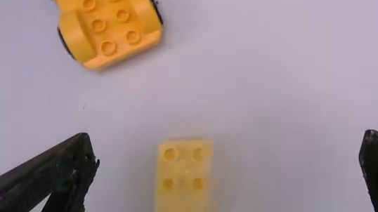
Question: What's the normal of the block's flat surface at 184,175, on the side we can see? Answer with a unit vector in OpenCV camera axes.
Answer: (-0.02, -0.14, -0.99)

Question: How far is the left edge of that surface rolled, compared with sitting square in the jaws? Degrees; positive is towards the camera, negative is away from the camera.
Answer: 7

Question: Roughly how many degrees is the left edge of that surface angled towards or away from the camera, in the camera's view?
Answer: away by 2 degrees

